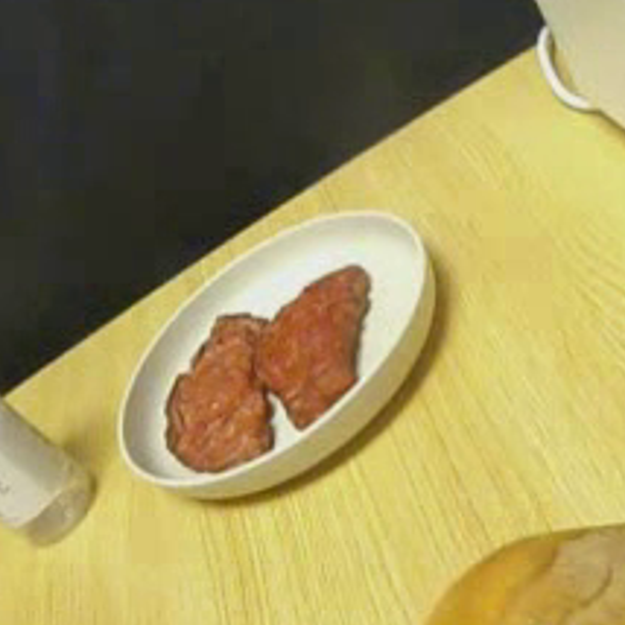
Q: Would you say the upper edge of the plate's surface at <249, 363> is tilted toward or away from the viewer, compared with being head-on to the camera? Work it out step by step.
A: Normal (right, down, forward): (-0.55, -0.65, -0.52)
Result: away
